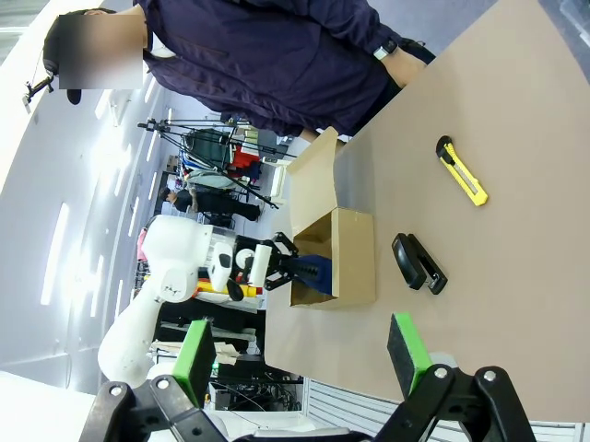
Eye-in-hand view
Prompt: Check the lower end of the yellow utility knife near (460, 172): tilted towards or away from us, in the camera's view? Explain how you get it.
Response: Ends: lower (483, 204); upper (436, 141)
Axis, upper to lower (right, down, forward): (0.17, 0.72, -0.67)
Result: Towards.

